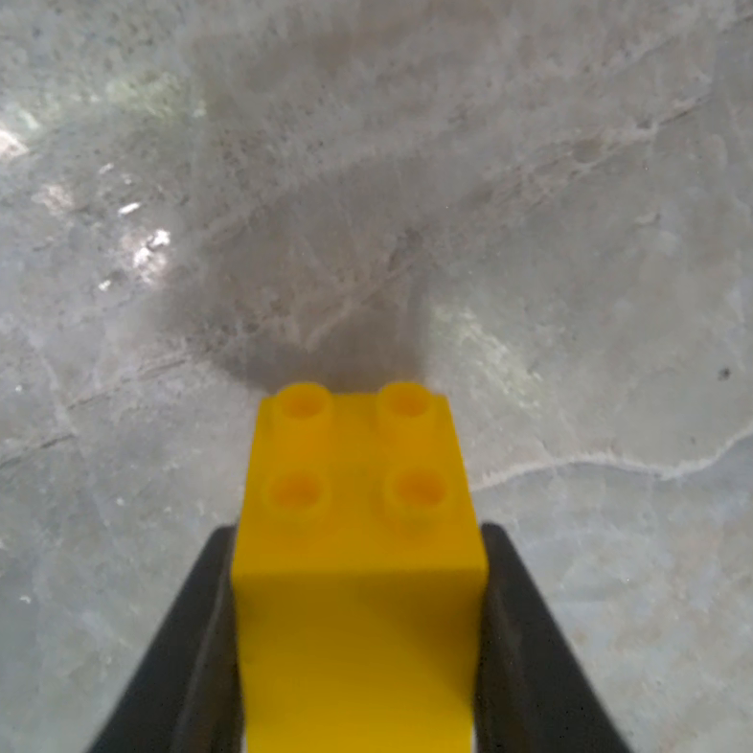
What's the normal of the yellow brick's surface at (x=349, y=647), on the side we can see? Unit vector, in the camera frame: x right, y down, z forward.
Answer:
(0.04, 0.50, -0.86)
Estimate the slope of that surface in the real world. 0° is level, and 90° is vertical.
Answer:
6 degrees
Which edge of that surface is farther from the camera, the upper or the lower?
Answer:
lower
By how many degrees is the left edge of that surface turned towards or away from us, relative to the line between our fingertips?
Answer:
0 degrees
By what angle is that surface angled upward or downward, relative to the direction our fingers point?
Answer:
11 degrees up
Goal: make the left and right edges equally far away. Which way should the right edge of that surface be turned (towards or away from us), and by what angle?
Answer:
0 degrees
